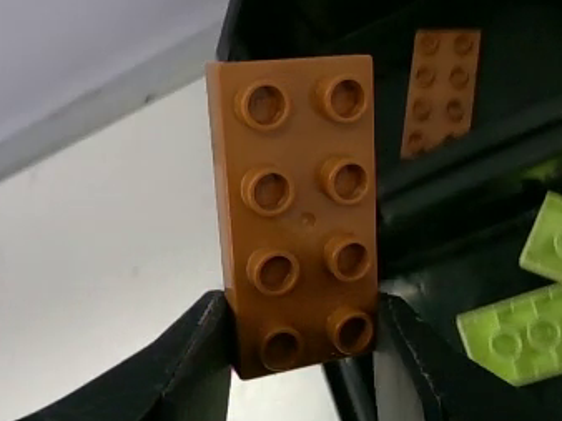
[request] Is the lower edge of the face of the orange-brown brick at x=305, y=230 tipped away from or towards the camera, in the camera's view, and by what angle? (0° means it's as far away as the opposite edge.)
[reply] away from the camera by 7 degrees
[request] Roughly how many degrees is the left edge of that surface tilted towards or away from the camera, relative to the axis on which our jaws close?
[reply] towards the camera by 15 degrees
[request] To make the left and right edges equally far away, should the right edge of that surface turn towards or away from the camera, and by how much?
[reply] turn it towards the camera by 14 degrees
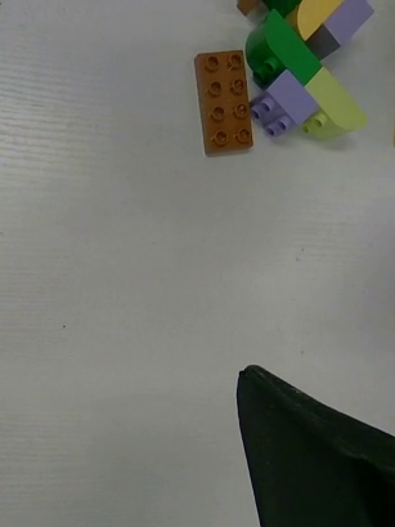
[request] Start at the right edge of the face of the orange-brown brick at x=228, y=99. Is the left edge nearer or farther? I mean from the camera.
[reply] nearer
